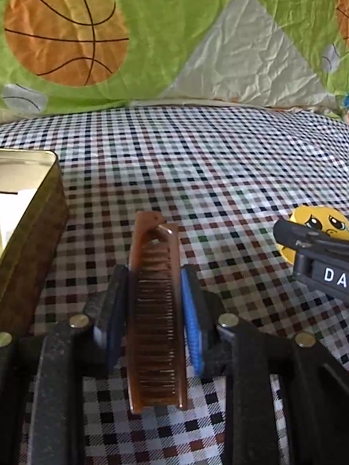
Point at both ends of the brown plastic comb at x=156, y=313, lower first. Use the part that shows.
x=160, y=413 and x=152, y=211

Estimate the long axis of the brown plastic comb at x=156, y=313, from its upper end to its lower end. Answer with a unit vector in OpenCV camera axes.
[0.08, 0.86, -0.50]

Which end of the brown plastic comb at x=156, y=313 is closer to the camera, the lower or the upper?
Lower

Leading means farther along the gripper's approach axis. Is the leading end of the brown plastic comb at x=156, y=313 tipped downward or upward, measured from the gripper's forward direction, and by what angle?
Up by 39 deg

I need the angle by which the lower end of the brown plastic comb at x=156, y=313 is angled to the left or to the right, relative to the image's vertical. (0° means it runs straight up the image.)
Right by 2 deg

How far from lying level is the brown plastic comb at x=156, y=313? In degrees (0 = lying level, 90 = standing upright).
10 deg

